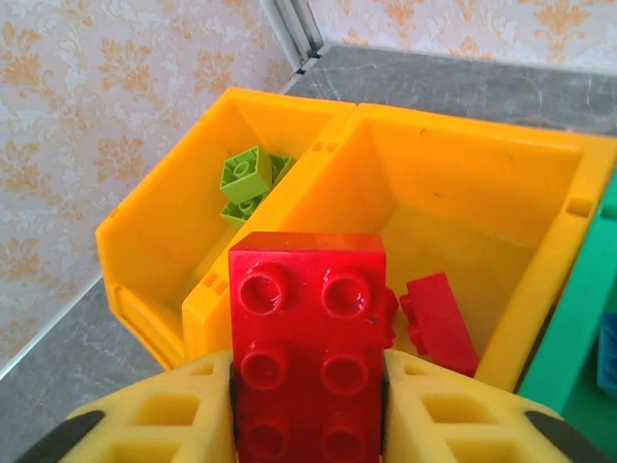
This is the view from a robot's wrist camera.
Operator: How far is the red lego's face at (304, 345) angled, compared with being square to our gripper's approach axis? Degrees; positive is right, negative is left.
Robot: -4
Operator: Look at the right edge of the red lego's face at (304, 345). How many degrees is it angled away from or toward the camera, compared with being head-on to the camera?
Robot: 5 degrees toward the camera.
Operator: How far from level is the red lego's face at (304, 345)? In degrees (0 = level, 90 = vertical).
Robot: 50 degrees.
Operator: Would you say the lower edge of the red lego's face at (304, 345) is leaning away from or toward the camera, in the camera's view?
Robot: Away from the camera.
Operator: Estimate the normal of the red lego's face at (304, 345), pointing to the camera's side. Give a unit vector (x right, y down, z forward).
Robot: [-0.07, 0.14, -0.99]
